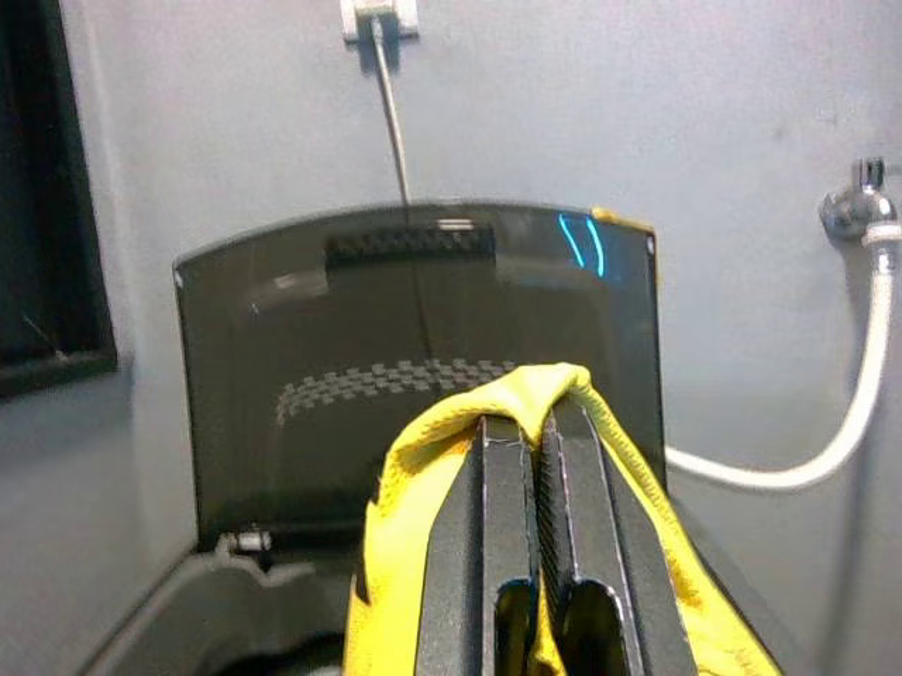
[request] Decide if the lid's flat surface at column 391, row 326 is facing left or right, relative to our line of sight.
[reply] left
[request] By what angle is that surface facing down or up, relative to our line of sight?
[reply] down by 4 degrees
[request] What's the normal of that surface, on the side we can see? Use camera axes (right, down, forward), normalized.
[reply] [-0.11, 0.10, -0.99]
